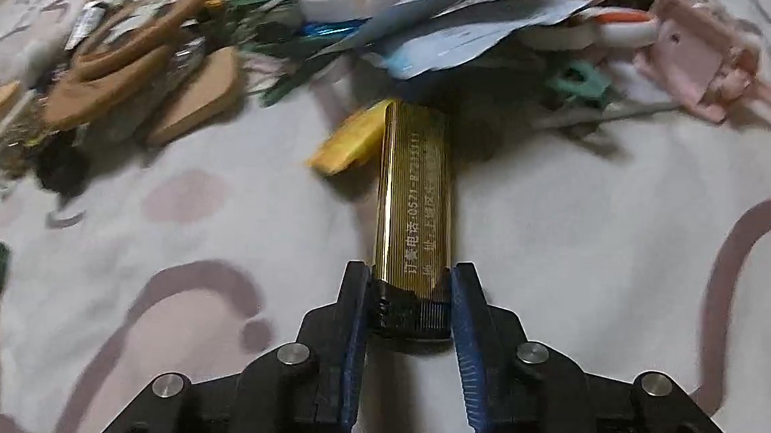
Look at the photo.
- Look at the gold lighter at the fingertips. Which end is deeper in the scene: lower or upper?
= the upper end
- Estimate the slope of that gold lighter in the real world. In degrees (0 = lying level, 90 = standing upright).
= 2 deg
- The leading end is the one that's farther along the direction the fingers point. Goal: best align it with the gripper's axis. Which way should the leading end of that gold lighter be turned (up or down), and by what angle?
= turn it down by 42 deg
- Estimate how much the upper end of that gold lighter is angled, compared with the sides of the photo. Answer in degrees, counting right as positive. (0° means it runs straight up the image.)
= 1
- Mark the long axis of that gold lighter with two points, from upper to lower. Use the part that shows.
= (416,102) and (411,339)
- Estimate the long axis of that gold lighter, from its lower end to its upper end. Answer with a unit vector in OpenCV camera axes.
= x=0.05, y=-0.89, z=0.45
